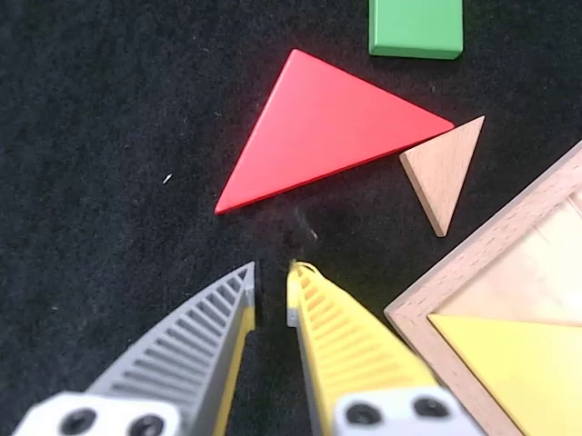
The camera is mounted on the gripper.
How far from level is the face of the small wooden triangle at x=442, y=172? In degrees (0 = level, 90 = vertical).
3 deg
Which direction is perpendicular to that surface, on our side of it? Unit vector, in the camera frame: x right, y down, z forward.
[0.05, -0.03, -1.00]
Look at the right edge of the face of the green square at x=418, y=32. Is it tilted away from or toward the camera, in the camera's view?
Away
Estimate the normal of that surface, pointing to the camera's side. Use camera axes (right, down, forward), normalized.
[0.07, -0.06, -1.00]
